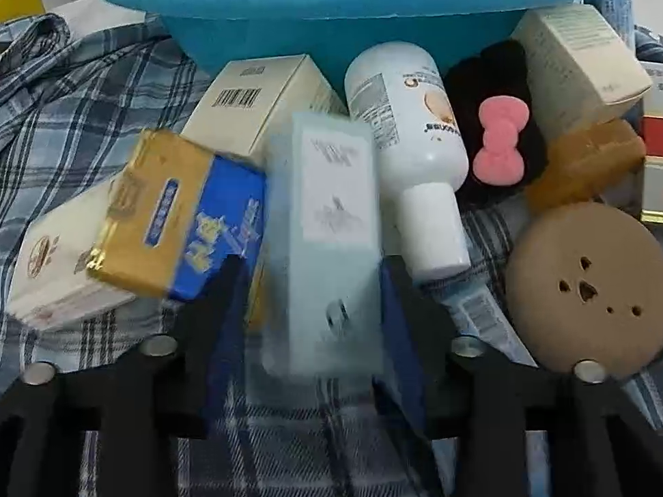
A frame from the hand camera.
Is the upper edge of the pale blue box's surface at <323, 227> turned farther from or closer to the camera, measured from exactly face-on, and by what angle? 16° farther from the camera
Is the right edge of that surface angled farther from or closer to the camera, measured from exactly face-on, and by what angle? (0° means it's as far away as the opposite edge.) 21° farther from the camera
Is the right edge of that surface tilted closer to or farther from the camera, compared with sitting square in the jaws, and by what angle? 18° farther from the camera
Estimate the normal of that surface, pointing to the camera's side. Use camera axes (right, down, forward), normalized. [0.37, -0.21, -0.91]
